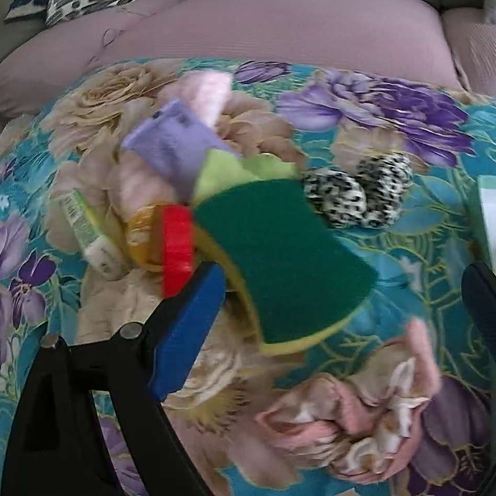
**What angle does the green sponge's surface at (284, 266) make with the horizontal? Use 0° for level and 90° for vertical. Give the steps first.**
Normal (right, down, forward): (0.09, -0.54, -0.84)
Up: (-0.19, -0.51, -0.84)
Result: 17 degrees

